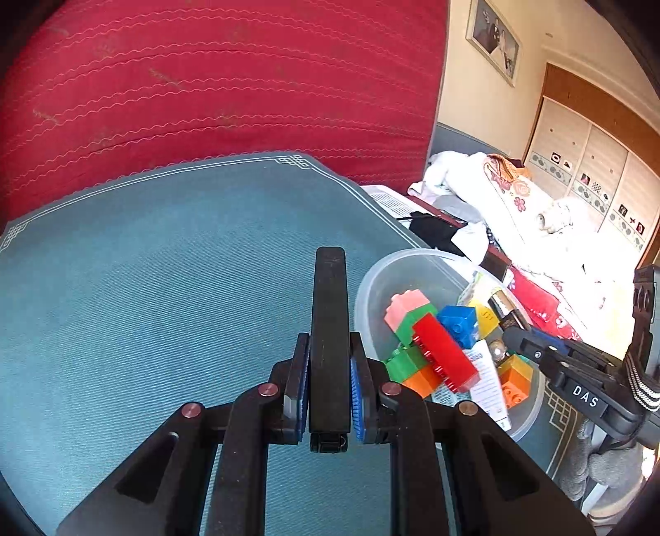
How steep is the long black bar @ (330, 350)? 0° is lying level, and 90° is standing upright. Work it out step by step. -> Ends: upper (330, 247); lower (329, 452)
Axis, lower to upper (right, down, forward): [0.00, -0.73, 0.68]
Up: [0.20, -0.73, -0.65]
Result: 5°
